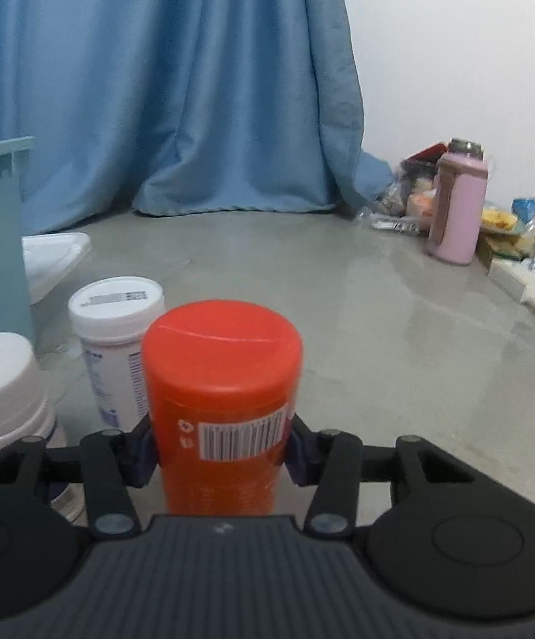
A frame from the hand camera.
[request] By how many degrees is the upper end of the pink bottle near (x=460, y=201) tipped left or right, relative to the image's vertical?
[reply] 7° right.
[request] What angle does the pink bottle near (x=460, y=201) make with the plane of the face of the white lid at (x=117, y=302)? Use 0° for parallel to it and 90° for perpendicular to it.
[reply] 84°.
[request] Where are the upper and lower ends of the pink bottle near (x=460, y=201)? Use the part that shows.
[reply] (x=465, y=140) and (x=449, y=262)
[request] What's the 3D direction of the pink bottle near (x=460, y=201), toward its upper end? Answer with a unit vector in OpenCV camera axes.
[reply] (0.05, -0.89, -0.46)
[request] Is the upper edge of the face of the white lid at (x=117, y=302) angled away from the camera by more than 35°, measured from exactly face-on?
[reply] Yes.
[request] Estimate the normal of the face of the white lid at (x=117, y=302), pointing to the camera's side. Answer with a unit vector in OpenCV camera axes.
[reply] (0.08, -0.83, -0.55)
